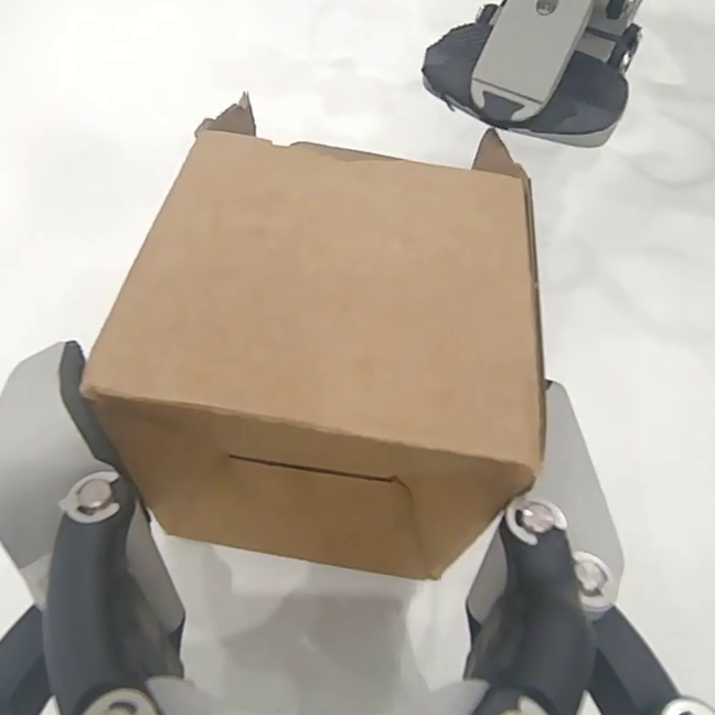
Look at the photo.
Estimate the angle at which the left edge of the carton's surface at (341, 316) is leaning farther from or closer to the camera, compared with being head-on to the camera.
7° closer
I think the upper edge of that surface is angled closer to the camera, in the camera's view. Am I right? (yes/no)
no
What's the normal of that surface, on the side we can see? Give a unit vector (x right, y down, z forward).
(0.11, -0.58, -0.81)
